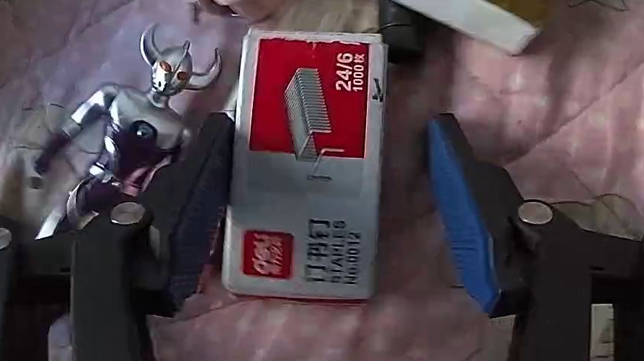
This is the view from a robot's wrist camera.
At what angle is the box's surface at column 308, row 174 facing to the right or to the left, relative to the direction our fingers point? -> left by 3 degrees
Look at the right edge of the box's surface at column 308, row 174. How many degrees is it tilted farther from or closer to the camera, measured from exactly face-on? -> closer by 5 degrees
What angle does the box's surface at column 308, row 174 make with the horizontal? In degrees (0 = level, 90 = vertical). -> 13 degrees
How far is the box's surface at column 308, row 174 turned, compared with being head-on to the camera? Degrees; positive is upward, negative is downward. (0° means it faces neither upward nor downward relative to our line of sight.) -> -4
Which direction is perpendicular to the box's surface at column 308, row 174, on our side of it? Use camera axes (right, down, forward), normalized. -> (-0.06, 0.09, -0.99)
